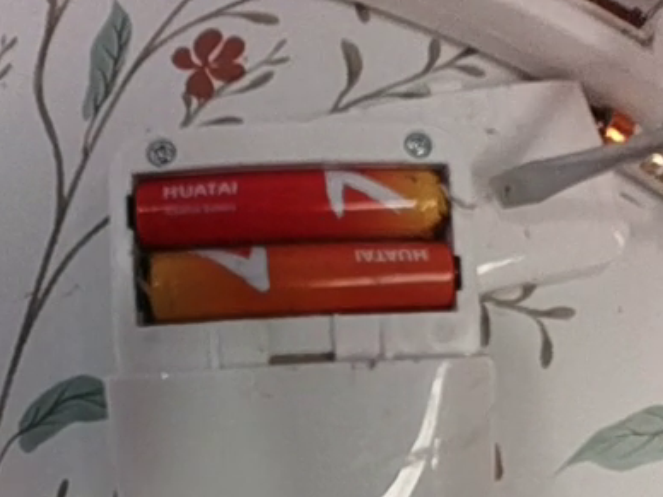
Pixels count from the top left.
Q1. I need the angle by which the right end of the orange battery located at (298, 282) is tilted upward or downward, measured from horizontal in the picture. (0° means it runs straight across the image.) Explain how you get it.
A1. Ends: right (455, 278); left (142, 291)
Result: Upward by 2 degrees

